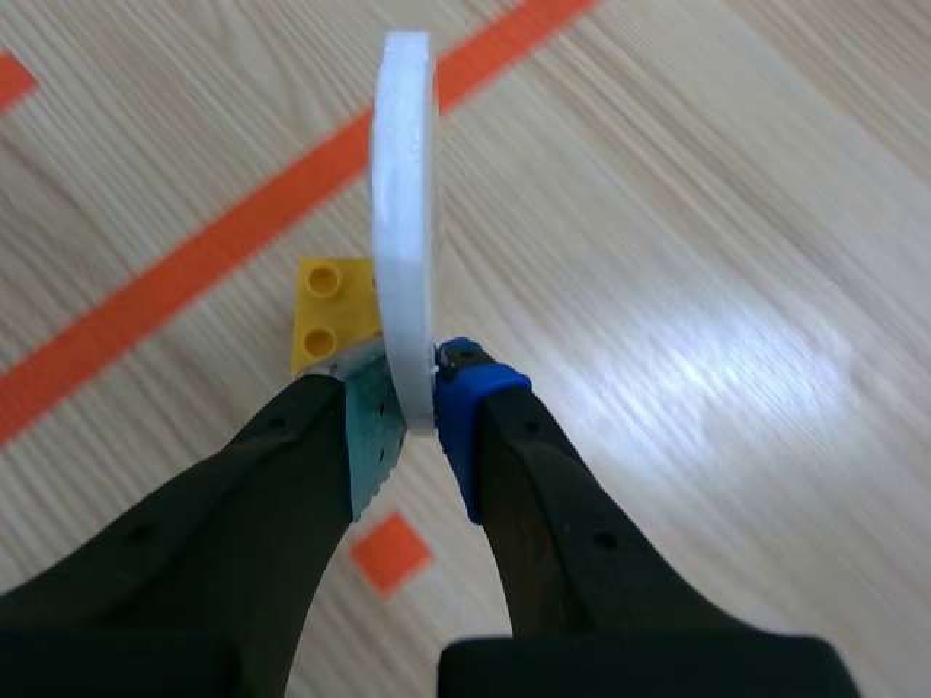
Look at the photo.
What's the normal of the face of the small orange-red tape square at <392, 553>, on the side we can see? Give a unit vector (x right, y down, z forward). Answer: (0.07, -0.22, -0.97)
